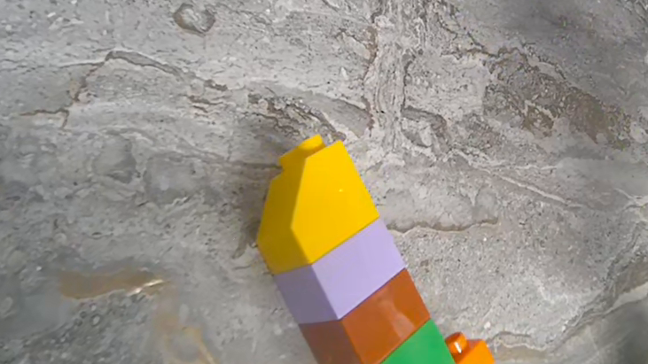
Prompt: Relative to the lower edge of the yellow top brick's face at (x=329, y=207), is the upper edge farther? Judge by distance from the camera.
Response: Yes.

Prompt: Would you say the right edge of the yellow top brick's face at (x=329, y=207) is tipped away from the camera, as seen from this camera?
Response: Yes.

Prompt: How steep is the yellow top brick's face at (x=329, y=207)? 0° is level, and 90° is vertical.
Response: 4°.

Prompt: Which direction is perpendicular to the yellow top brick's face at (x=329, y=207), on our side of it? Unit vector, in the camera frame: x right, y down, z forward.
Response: [0.38, -0.23, -0.90]

